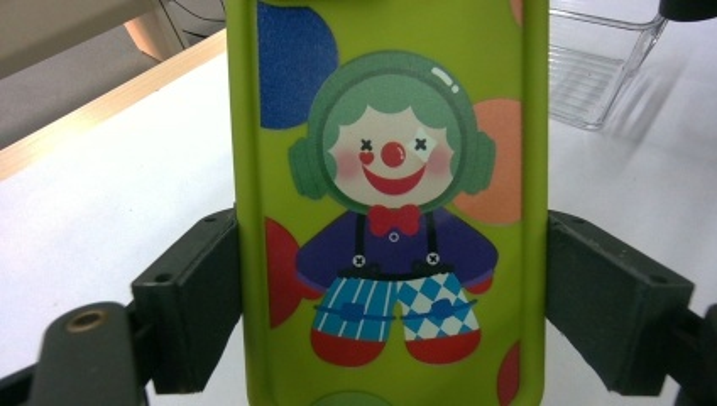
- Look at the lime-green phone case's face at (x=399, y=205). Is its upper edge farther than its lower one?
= no
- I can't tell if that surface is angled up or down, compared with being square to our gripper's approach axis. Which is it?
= up
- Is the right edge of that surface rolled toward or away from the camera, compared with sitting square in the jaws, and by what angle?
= away by 1 degree
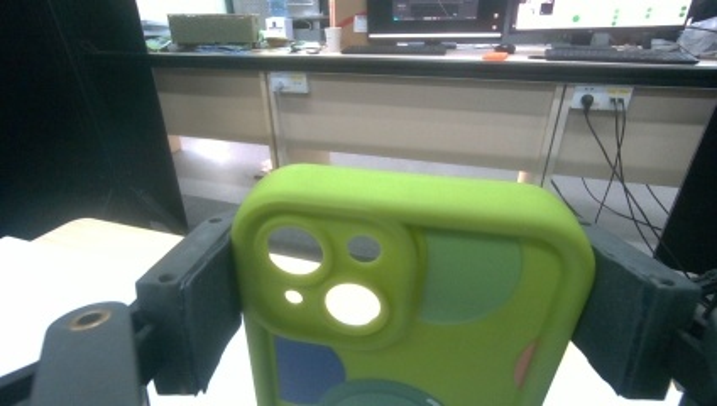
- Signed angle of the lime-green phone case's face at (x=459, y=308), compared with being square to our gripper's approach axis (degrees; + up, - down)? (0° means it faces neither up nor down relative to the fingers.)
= -2
